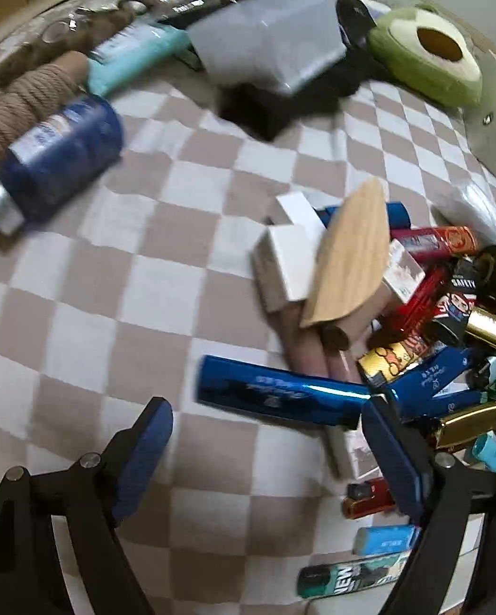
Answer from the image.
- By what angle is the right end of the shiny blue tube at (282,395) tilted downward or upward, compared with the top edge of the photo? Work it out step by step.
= Ends: right (367,410); left (198,376)
Result: 11 deg down
